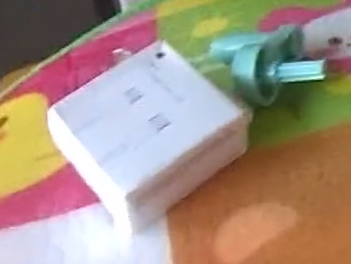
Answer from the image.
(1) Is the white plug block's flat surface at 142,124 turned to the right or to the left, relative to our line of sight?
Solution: To the left
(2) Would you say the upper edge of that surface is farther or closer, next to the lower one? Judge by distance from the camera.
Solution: Farther
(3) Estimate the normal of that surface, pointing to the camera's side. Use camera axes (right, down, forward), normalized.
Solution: x=-0.16, y=-0.70, z=-0.70
